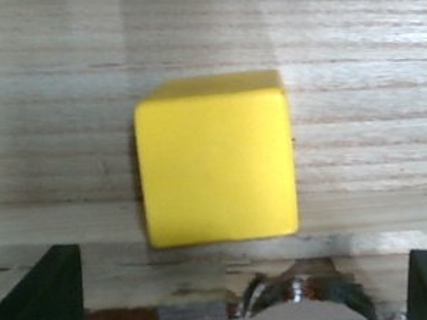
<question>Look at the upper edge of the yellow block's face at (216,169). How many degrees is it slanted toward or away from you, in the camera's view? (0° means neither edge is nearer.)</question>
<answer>17° toward</answer>
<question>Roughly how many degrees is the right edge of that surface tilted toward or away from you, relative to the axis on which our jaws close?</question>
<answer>2° away</answer>
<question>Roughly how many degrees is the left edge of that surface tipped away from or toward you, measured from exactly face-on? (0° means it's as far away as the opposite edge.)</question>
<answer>5° away</answer>
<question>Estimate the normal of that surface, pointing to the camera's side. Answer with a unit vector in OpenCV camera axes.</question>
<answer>x=-0.09, y=0.28, z=-0.96</answer>
